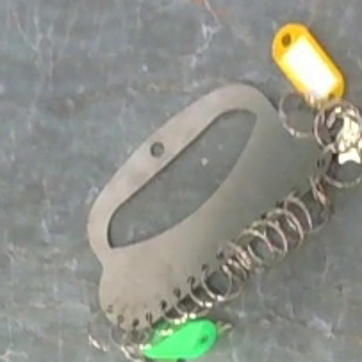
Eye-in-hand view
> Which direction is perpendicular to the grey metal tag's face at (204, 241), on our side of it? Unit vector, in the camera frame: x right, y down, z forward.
x=-0.45, y=-0.31, z=-0.84
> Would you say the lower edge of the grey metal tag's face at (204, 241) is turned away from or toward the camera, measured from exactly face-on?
Toward.
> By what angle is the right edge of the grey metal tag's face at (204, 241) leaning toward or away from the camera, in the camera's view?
26° toward.
